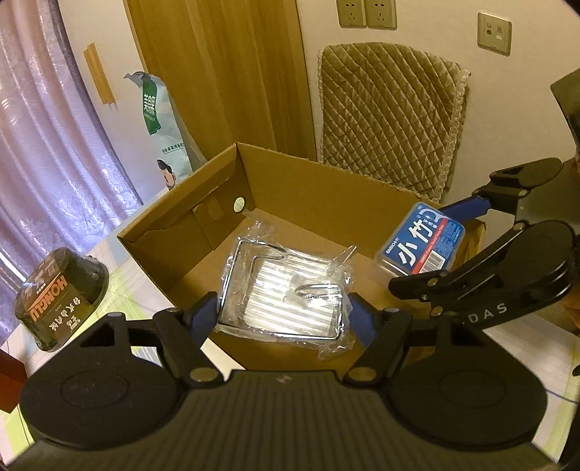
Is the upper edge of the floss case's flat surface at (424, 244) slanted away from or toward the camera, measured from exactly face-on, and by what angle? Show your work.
Normal (right, down, forward): [-0.07, -0.64, -0.77]
Result: Away by 40 deg.
